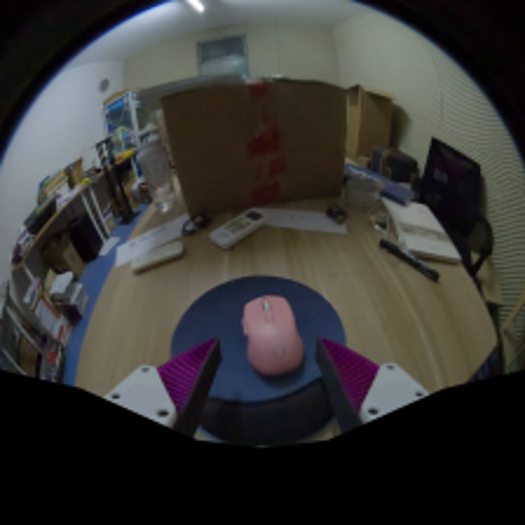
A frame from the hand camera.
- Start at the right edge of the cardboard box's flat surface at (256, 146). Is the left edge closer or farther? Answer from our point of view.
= Closer
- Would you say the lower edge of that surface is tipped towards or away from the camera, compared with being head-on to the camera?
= Away from the camera
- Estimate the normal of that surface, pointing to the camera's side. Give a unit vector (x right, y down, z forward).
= [0.21, 0.67, -0.71]
